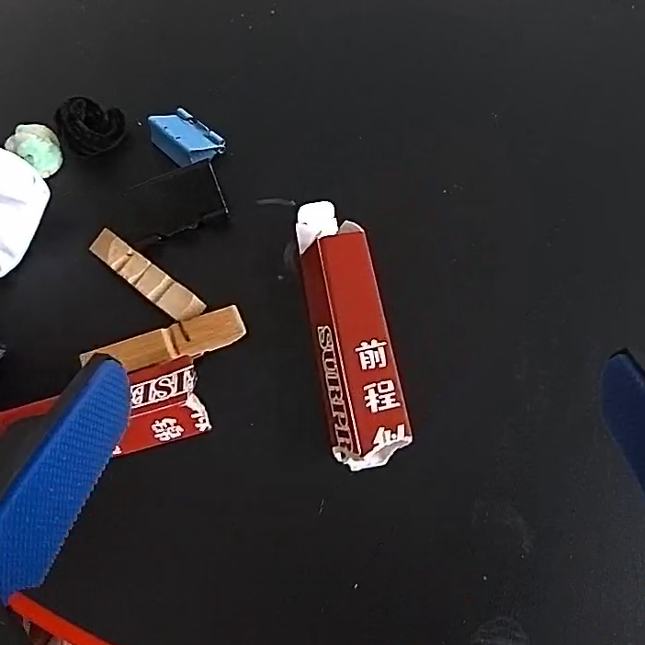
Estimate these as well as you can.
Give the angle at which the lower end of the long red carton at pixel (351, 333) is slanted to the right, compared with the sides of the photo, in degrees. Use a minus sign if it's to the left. 13
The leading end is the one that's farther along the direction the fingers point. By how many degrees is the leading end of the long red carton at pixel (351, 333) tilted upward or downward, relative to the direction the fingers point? 42 deg up
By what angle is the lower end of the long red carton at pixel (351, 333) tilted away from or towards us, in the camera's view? 20 deg towards
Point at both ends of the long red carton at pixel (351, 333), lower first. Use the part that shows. (382, 465) and (321, 200)
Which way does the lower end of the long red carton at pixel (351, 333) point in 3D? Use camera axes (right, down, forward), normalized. (0.19, 0.92, -0.35)
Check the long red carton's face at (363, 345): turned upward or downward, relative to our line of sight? Up
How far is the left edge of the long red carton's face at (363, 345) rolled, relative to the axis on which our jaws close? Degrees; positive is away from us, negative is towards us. 2
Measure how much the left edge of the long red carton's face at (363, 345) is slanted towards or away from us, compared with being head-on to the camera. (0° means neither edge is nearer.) 1 deg away
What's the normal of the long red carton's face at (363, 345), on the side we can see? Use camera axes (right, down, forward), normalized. (-0.09, -0.34, -0.94)
